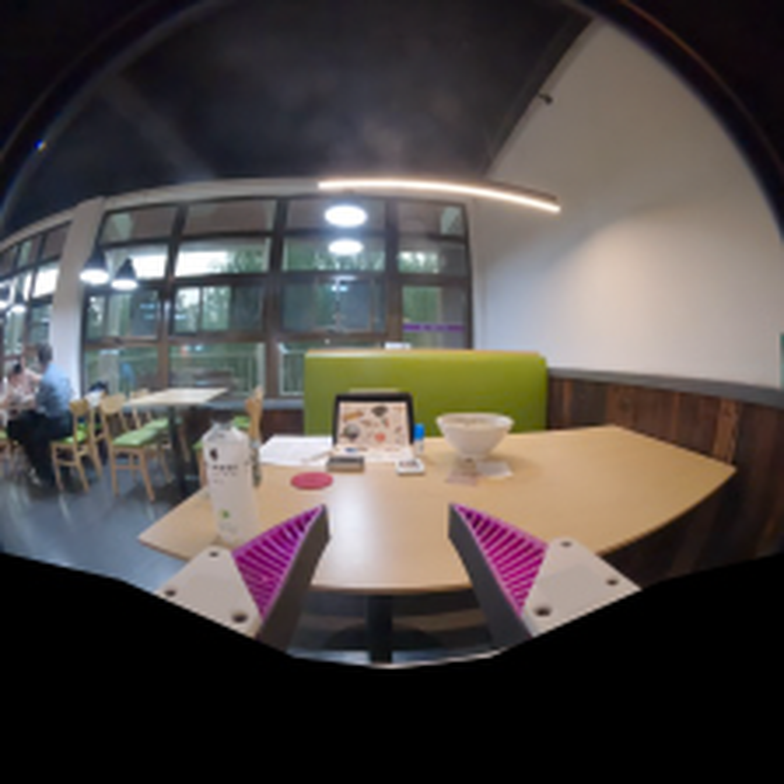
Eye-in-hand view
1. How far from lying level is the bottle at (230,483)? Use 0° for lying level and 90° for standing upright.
85 degrees.
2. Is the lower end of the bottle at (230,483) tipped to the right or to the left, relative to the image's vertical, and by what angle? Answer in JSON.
{"direction": "right", "degrees": 7}
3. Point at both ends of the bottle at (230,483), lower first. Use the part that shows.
(240,543) and (225,421)
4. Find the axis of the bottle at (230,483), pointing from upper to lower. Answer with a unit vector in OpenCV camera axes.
(-0.02, 1.00, 0.05)
